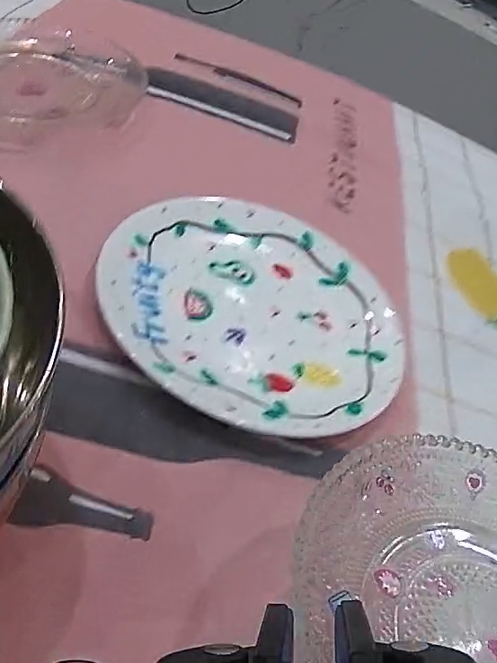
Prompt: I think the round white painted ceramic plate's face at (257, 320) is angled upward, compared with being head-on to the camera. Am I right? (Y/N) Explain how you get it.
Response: Normal (right, down, forward): x=0.33, y=-0.66, z=-0.68
Result: Y

